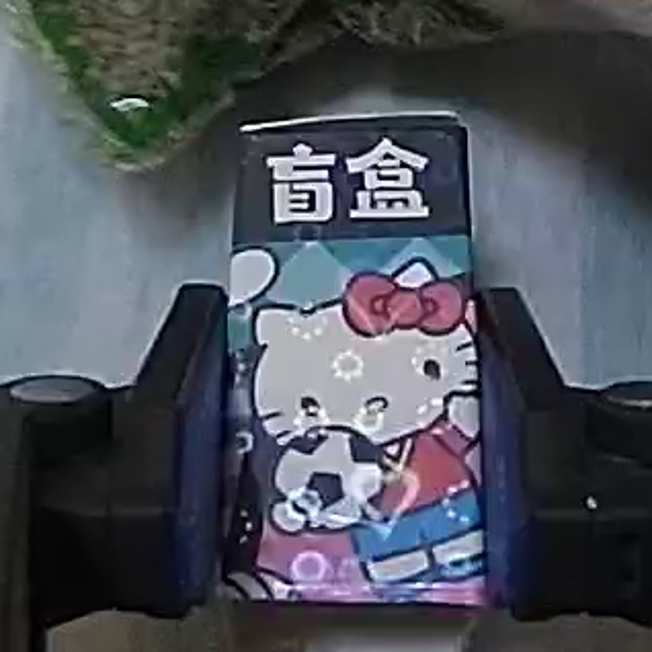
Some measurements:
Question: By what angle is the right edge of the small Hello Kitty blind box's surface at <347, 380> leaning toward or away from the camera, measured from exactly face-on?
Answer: 3° toward the camera

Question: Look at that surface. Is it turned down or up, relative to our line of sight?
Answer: up

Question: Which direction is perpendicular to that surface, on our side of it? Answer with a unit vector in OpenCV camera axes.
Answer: x=-0.06, y=-0.41, z=-0.91

